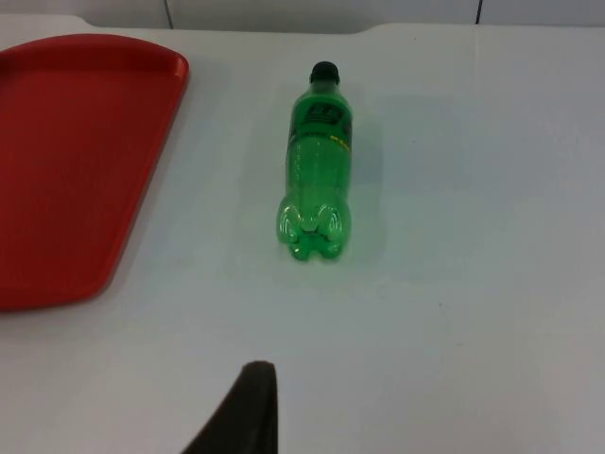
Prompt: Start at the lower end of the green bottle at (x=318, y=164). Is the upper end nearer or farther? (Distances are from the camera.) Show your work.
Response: Ends: upper (x=328, y=62); lower (x=308, y=260)
Axis, lower to upper (right, down, forward): (0.09, -0.81, 0.58)
Result: Farther.

